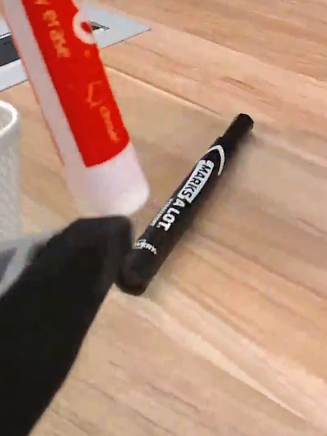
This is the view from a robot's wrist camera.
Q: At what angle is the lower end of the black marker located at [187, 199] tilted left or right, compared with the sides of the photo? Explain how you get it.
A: Ends: lower [123, 290]; upper [248, 115]
Result: Left by 36 degrees.
